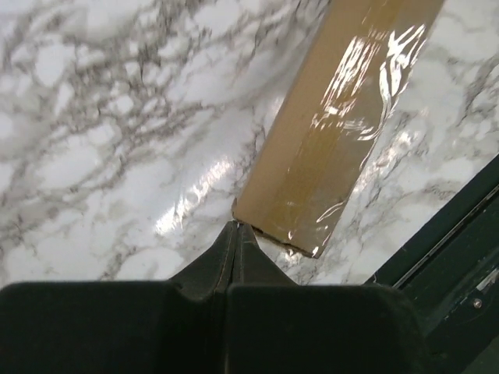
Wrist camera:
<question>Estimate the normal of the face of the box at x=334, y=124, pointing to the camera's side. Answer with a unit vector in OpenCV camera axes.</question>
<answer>x=0.02, y=0.02, z=-1.00</answer>
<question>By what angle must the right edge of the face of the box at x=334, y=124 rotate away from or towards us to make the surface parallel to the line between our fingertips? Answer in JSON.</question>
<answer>{"turn": "towards", "degrees": 2}</answer>
